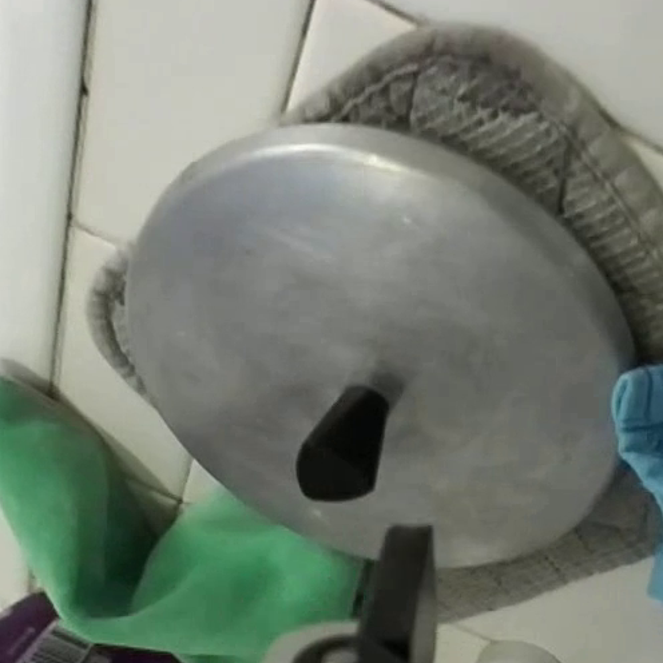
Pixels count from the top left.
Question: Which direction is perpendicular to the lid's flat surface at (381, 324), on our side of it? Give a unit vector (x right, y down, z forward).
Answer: x=-0.35, y=0.54, z=-0.76

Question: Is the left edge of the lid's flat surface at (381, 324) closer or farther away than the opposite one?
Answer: Farther away

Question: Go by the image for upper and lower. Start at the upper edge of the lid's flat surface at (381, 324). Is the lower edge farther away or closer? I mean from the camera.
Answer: Farther away

